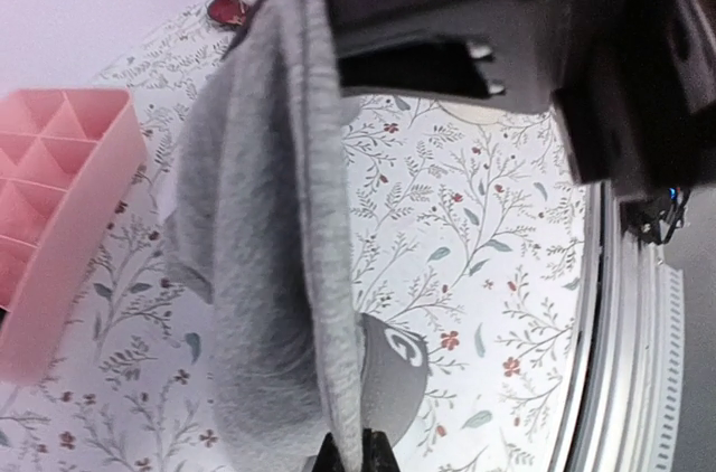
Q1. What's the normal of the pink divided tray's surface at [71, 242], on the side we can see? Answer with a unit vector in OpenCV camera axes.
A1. [0.96, 0.25, 0.08]

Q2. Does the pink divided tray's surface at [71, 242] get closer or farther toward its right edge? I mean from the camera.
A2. farther

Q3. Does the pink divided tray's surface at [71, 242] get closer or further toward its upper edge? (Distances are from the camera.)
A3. closer

